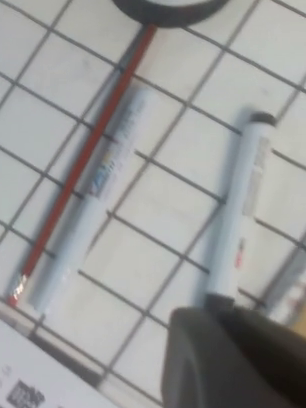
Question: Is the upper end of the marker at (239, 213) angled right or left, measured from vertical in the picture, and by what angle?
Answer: right by 13 degrees

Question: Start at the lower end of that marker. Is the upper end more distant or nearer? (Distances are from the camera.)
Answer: more distant

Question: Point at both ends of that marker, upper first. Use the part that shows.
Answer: (263, 113) and (216, 309)

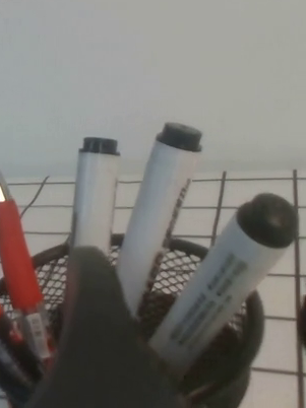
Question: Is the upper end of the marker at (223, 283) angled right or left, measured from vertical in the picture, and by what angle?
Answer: right by 35 degrees

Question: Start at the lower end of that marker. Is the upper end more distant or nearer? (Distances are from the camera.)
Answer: nearer

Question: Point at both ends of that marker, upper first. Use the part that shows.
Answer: (283, 198) and (165, 366)

